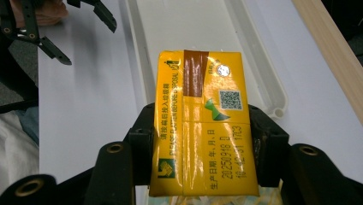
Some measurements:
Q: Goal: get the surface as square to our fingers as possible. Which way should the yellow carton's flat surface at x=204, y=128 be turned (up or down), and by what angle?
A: turn it 36° down
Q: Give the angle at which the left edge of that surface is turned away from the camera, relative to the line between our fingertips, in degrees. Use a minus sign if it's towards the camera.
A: 0
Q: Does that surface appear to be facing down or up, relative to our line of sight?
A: up
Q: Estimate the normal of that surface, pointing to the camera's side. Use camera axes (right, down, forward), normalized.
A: (0.01, -0.31, -0.95)
